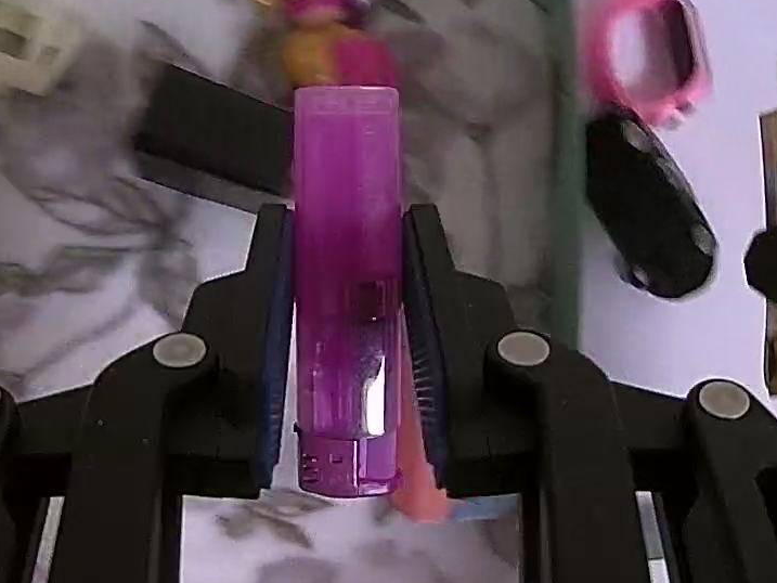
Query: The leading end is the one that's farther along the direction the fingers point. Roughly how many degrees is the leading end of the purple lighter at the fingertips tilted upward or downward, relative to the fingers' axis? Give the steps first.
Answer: Ends: upper column 340, row 86; lower column 347, row 497
Axis, lower to upper (right, down, forward): x=-0.02, y=-0.99, z=-0.17
Fingers: x=-0.08, y=-0.58, z=0.81
Result: 64 deg up
